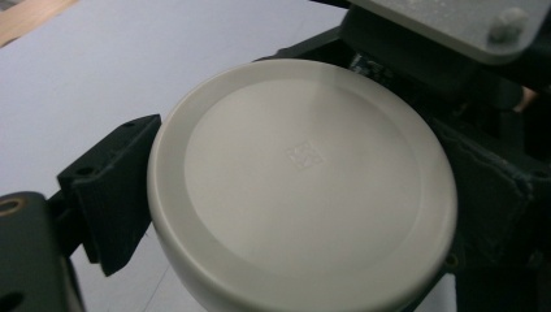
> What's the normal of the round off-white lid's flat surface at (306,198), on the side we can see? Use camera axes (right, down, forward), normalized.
[0.05, -0.54, -0.84]
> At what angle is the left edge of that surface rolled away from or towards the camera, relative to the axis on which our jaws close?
3° towards
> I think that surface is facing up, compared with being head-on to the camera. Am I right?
Yes
